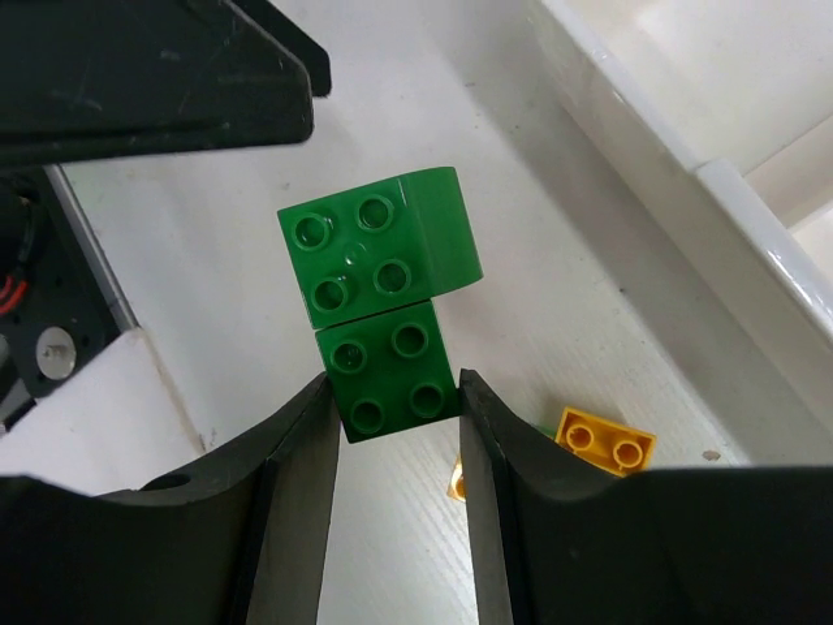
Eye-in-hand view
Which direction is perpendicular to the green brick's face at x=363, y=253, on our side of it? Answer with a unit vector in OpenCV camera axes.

(-0.02, 0.08, -1.00)

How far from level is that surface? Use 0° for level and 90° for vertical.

18 deg

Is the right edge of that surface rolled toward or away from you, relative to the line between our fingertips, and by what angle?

1 deg toward me

